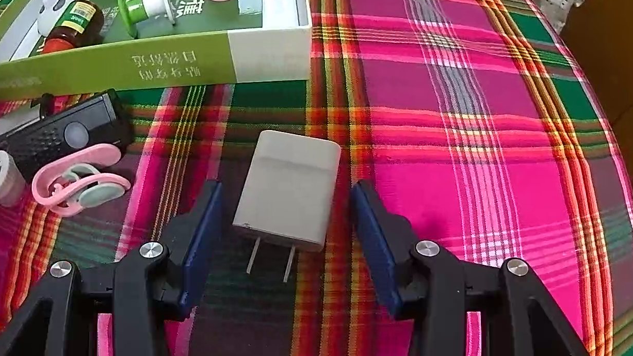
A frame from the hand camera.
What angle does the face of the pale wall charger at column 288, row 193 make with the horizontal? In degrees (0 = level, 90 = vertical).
4 degrees.
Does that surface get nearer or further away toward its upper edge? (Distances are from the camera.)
Further away.
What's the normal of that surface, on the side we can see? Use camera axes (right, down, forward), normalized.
[0.08, -0.35, -0.93]
